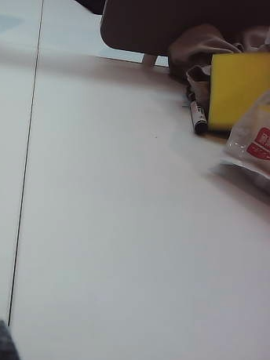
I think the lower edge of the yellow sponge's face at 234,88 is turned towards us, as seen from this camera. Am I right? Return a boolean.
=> true
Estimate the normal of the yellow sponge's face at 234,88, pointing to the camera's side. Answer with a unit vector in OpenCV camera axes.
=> (-0.08, -0.26, -0.96)
